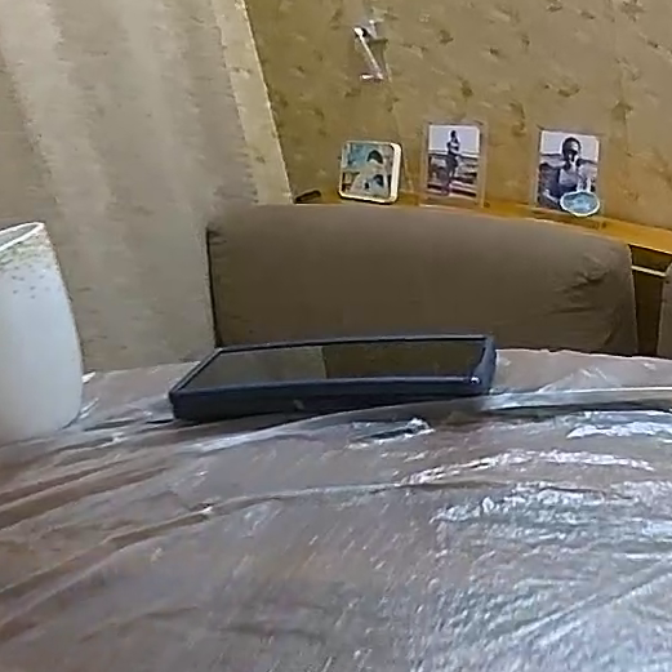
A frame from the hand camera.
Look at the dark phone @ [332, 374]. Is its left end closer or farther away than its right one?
Farther away
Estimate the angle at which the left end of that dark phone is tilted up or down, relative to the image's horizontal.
Down by 5°
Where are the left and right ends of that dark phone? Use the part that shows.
[169, 395] and [496, 364]
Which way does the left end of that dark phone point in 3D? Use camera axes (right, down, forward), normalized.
[-0.97, 0.12, 0.21]
